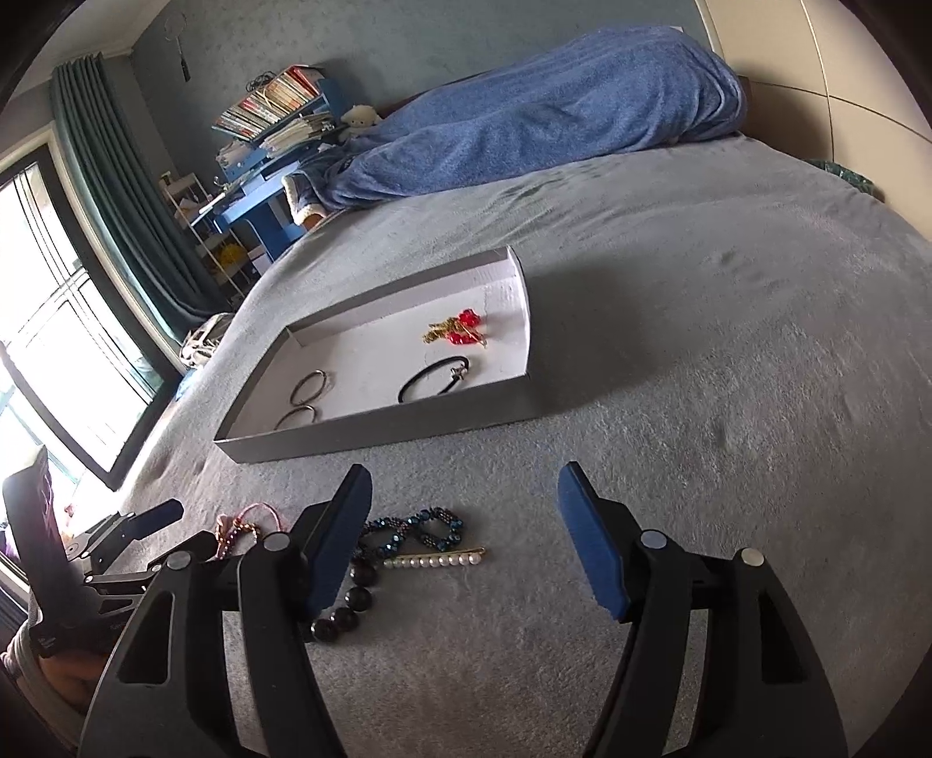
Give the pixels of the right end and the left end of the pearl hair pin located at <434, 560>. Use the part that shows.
<486, 556> and <381, 562>
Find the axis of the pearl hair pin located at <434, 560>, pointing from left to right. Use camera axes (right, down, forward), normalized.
[0.94, -0.24, -0.25]
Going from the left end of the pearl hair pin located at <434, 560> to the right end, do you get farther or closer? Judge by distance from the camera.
closer
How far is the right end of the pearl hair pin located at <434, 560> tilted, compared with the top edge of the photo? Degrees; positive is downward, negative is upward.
-3
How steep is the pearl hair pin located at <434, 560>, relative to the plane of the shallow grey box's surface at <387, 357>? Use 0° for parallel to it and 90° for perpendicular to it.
0°
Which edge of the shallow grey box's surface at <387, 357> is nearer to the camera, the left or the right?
the right edge
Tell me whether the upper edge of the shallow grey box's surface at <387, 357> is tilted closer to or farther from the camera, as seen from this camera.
farther from the camera
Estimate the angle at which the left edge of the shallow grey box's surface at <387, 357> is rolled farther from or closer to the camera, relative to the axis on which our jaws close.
21° farther from the camera
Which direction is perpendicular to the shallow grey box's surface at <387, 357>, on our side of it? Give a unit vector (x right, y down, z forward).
[-0.34, -0.68, -0.64]
